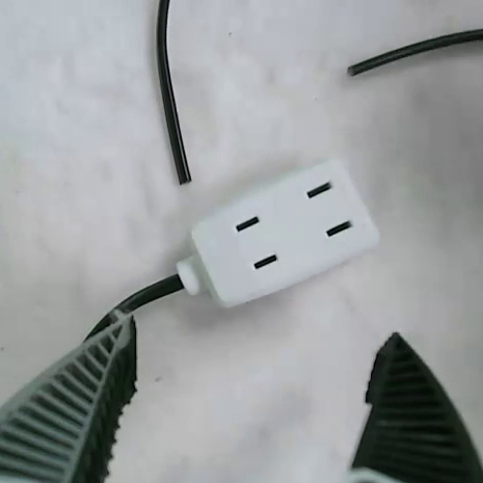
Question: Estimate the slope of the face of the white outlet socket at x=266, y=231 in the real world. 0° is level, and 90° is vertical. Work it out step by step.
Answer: Normal (right, down, forward): [0.01, -0.08, -1.00]
Up: [-0.01, -0.07, -1.00]
Result: 1 degree

